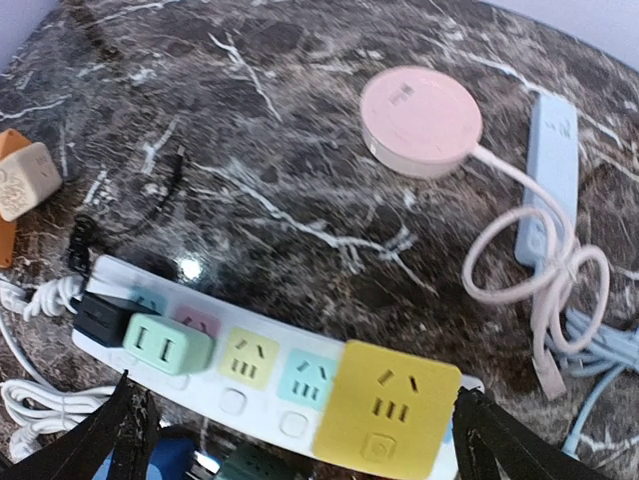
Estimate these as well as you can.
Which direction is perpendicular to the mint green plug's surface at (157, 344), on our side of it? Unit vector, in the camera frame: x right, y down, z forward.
x=-0.05, y=-0.27, z=-0.96
